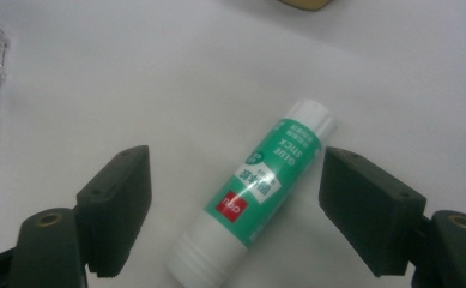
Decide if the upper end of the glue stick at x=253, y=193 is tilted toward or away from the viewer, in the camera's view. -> away
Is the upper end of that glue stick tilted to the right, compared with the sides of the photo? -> yes
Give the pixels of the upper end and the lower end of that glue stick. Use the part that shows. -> x=322, y=105 and x=182, y=284
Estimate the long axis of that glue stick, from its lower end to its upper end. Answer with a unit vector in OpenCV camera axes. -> (0.62, -0.72, 0.30)
